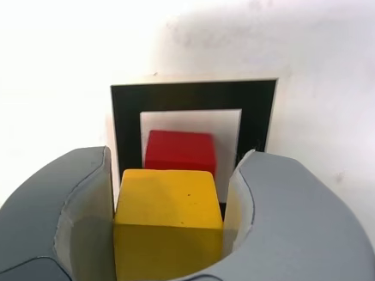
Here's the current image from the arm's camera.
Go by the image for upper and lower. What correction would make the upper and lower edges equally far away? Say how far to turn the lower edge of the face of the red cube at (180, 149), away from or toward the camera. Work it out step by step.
Normal (right, down, forward): (0.11, -0.88, -0.46)
Result: Turn it 61 degrees away from the camera.
